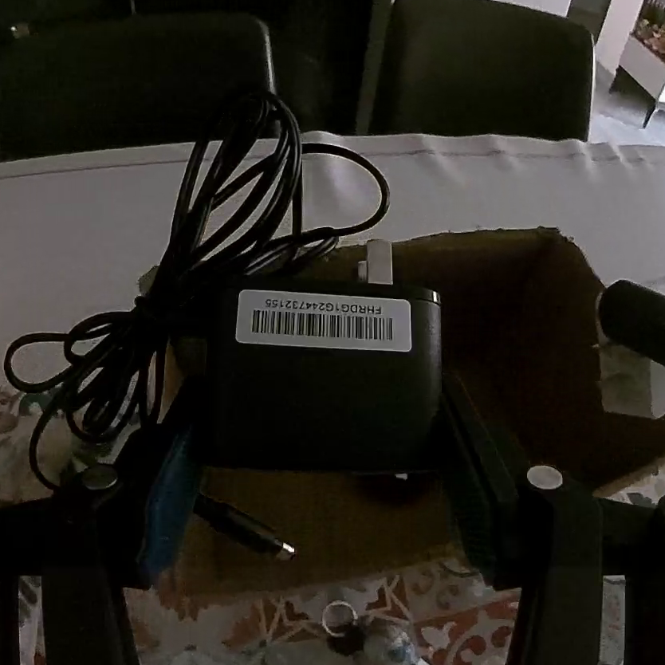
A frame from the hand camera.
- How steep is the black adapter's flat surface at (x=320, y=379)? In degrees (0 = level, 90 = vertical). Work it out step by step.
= Normal (right, down, forward): (0.12, -0.06, -0.99)
Up: (0.09, -0.52, -0.85)
Result: 28 degrees
